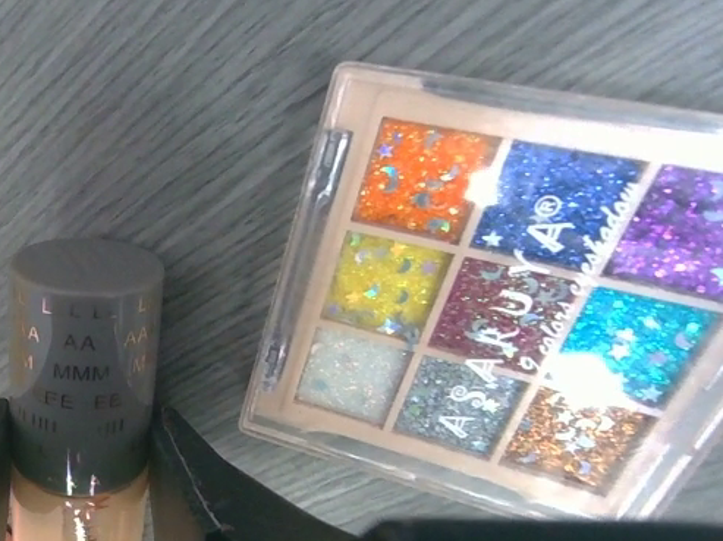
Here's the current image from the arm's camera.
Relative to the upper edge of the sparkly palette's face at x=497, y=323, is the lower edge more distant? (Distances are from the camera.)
Yes
